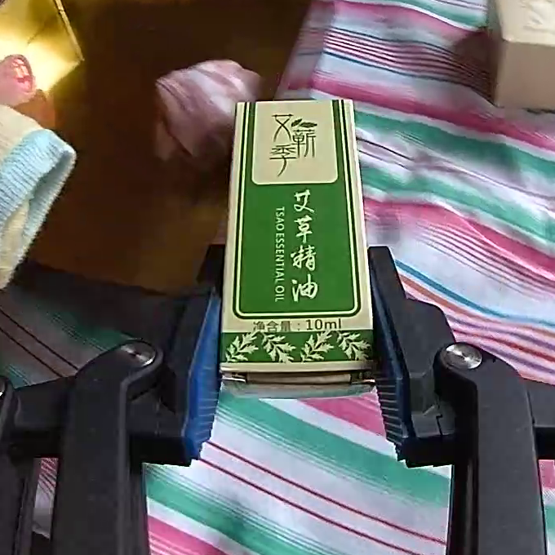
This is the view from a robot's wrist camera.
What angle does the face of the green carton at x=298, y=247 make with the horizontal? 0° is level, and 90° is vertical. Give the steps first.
Normal (right, down, forward): [-0.08, -0.37, -0.92]
Up: [-0.13, -0.48, -0.87]
Result: 7°.
